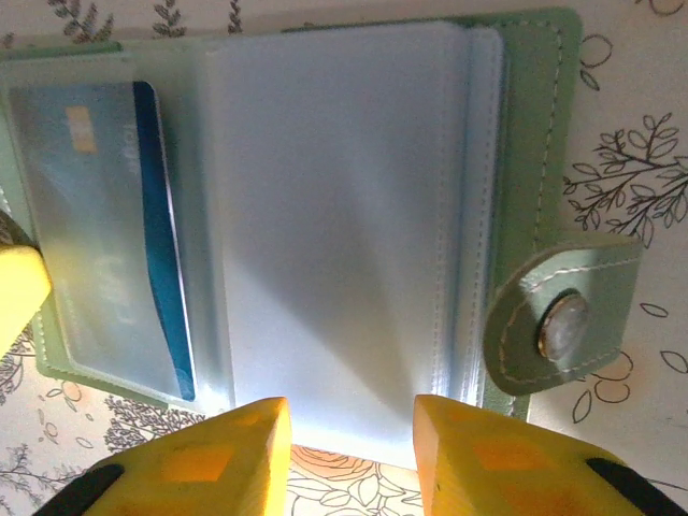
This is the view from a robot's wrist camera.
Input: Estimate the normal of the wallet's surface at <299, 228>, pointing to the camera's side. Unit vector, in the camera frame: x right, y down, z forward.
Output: (-0.31, 0.26, -0.91)
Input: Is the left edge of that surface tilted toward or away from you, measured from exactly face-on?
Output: away
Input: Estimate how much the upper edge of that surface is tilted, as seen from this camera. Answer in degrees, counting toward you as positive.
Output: 12
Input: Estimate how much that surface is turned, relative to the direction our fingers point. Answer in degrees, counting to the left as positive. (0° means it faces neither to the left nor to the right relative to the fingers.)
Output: 18
